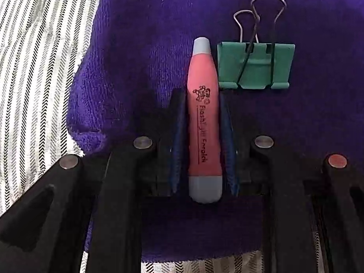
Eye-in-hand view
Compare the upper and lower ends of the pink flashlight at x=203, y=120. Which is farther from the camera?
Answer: Upper
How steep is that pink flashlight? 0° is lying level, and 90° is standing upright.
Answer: 3°
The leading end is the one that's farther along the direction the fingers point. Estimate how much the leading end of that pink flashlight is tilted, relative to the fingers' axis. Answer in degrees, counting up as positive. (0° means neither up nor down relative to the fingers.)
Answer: 42
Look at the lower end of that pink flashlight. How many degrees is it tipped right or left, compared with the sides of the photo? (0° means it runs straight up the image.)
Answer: 2° right
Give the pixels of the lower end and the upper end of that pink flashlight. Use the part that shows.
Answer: x=206, y=203 and x=200, y=37
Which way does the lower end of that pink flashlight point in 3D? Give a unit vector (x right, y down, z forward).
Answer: x=0.00, y=0.99, z=-0.14
